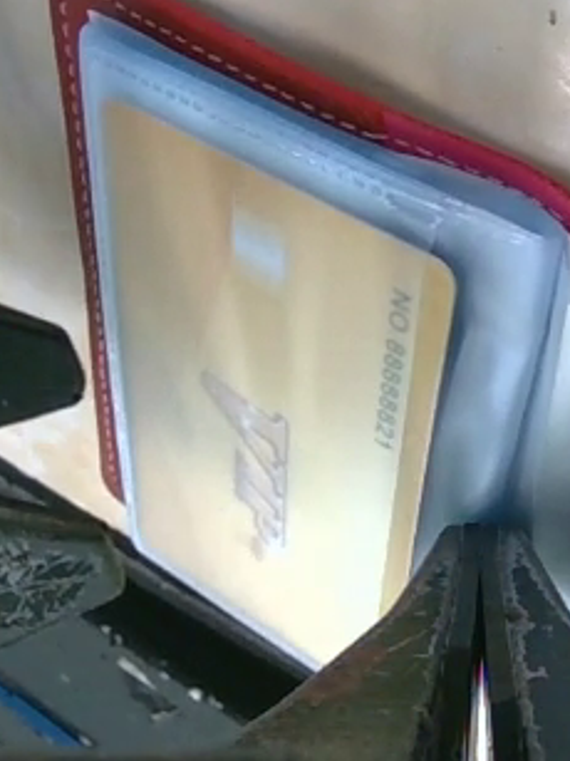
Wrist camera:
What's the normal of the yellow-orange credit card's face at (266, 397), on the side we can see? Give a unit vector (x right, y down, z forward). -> [-0.67, 0.44, -0.59]
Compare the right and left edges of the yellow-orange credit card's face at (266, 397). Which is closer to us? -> The right edge
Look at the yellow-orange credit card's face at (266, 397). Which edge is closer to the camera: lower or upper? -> The upper edge
